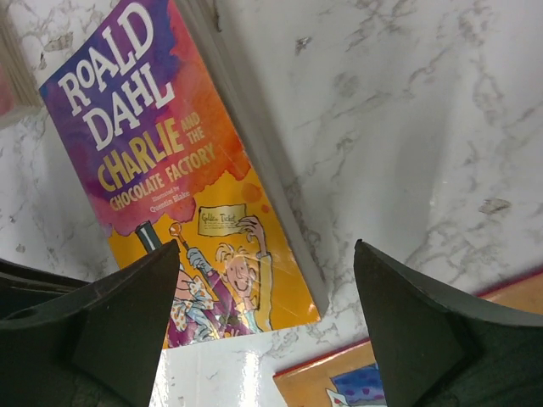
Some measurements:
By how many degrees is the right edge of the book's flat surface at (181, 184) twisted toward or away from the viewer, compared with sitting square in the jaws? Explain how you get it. Normal (right, down, forward): x=-0.42, y=0.28, z=-0.87
Line between the fingertips: x=1.00, y=-0.01, z=0.01
Result: 25° toward
